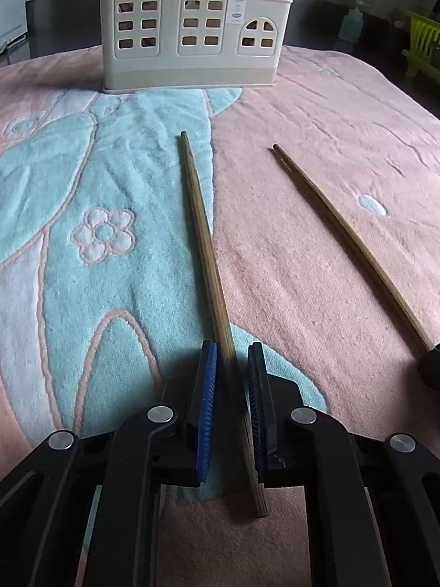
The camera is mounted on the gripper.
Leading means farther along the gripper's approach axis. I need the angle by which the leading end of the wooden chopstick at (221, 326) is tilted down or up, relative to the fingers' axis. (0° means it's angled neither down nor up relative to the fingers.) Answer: 40° up
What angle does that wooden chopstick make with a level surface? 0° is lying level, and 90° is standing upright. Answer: 1°
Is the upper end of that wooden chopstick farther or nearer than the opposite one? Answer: farther
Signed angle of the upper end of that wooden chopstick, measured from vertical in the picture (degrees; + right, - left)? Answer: -12
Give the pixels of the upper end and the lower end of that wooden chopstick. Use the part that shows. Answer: (184, 131) and (264, 516)
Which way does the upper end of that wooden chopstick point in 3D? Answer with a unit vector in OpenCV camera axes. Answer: x=-0.18, y=-0.84, z=0.51
